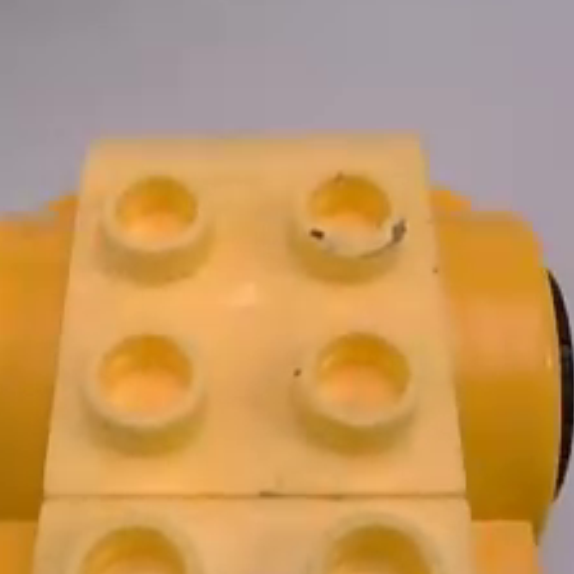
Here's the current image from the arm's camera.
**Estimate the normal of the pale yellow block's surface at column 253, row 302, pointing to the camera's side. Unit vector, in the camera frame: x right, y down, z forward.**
(0.01, -0.57, -0.82)

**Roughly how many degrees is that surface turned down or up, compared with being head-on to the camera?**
up by 34°

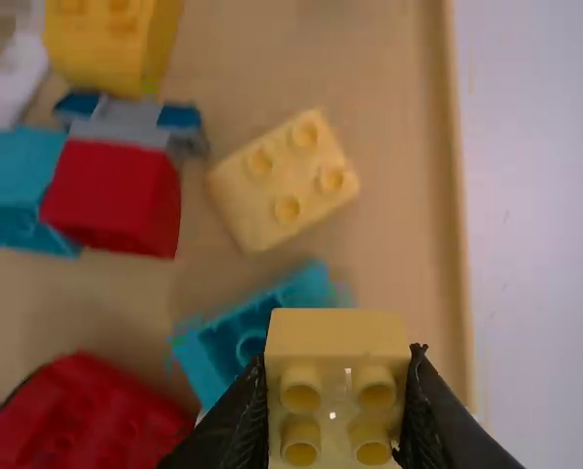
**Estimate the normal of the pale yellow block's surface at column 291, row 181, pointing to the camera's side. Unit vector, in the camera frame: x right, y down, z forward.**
(-0.11, -0.01, -0.99)

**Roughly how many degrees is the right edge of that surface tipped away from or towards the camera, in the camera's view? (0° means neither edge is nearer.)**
towards the camera by 6°

